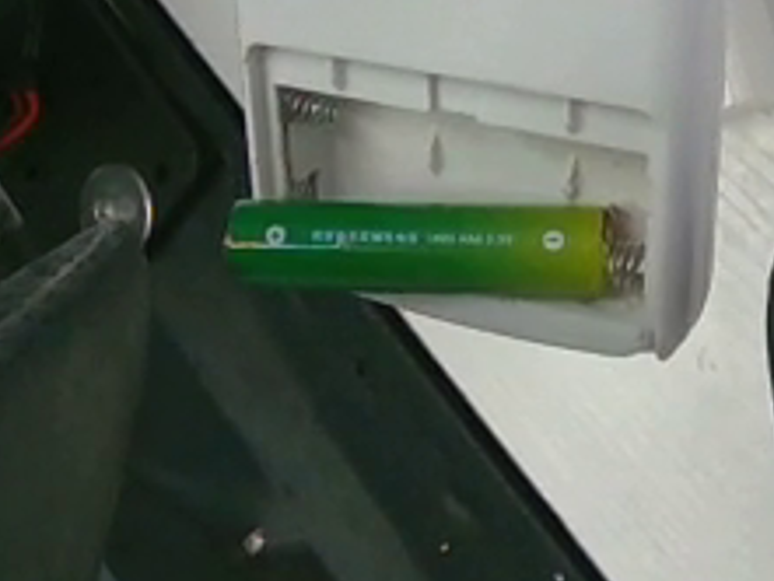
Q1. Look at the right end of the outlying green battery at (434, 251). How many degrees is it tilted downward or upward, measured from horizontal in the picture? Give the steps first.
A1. Ends: right (639, 256); left (228, 245)
Result: Down by 2°

